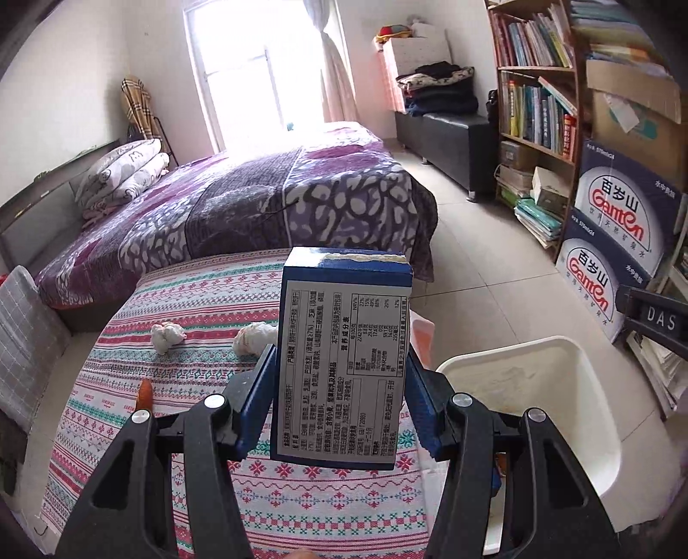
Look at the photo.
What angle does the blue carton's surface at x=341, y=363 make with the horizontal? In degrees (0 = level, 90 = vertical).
37°
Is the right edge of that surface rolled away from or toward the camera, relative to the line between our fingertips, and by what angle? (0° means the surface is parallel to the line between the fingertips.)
toward by 4°
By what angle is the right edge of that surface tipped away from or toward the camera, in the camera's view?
toward by 2°
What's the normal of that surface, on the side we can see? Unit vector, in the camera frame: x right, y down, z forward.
[-0.03, -0.23, -0.97]
